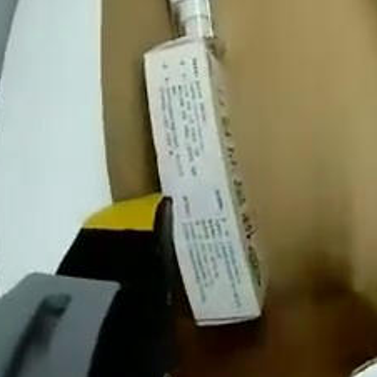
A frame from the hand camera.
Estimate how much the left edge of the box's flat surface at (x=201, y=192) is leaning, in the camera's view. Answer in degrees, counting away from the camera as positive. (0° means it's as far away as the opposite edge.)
17
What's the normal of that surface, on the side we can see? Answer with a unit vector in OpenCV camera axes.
x=-0.32, y=0.06, z=-0.95
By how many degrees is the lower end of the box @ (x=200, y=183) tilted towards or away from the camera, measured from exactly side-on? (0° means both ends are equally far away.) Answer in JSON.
{"direction": "towards", "degrees": 1}
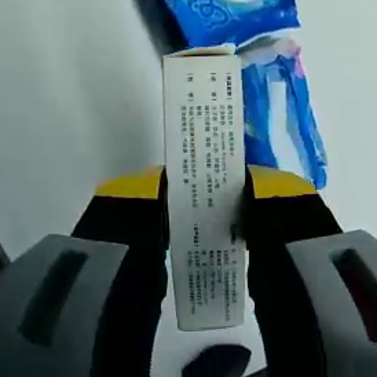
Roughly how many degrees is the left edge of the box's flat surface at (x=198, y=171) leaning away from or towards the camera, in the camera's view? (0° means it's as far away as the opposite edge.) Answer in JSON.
{"direction": "towards", "degrees": 2}
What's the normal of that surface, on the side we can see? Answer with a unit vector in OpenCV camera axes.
x=-0.01, y=0.21, z=-0.98
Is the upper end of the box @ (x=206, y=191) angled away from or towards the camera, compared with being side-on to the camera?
Towards
